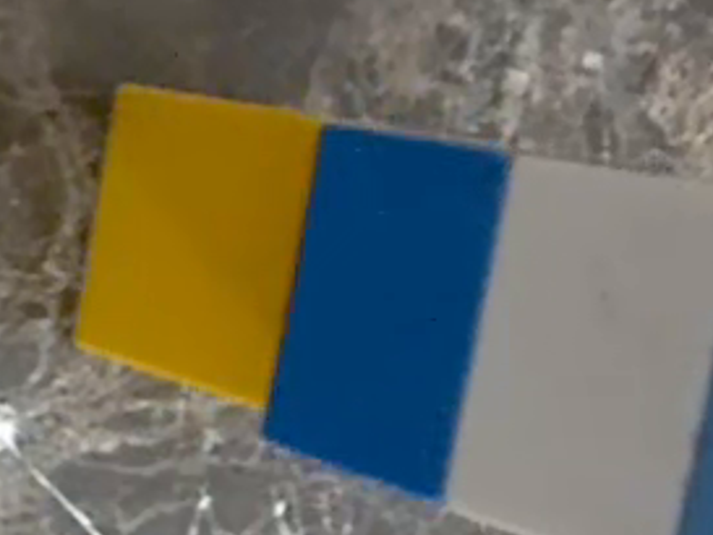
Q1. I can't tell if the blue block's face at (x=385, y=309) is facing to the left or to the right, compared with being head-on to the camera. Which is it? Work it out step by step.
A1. Normal (right, down, forward): x=-0.55, y=-0.07, z=-0.83
Result: Left

